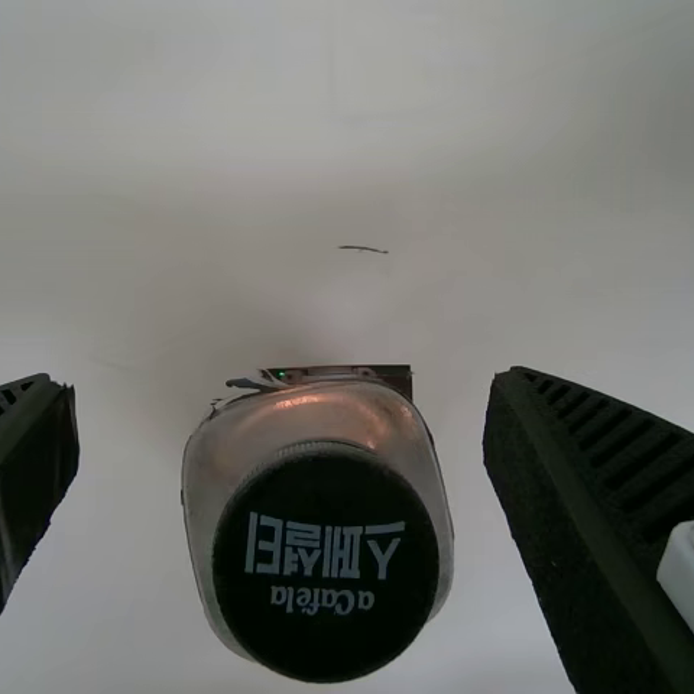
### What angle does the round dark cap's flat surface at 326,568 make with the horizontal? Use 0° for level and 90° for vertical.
1 degree

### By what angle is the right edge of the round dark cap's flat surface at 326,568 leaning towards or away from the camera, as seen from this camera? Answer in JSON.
{"direction": "away", "degrees": 1}

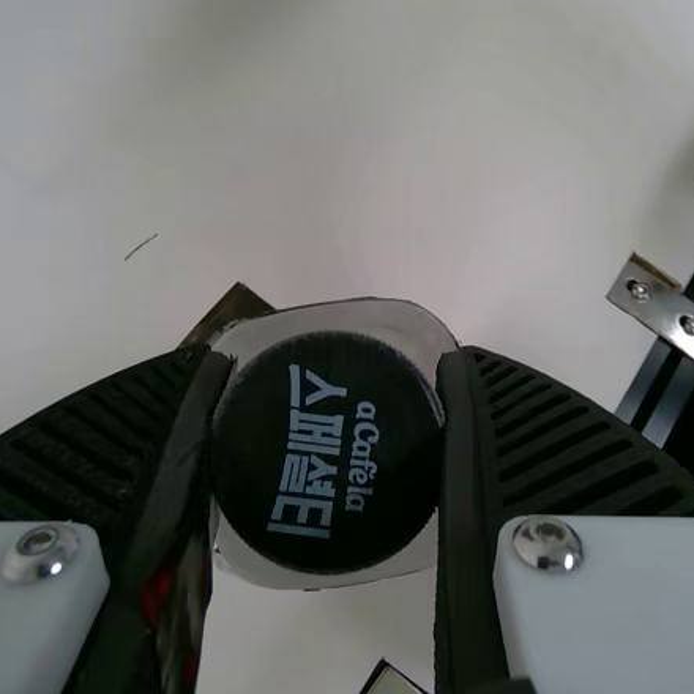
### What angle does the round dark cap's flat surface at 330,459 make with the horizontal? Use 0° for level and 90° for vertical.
4 degrees

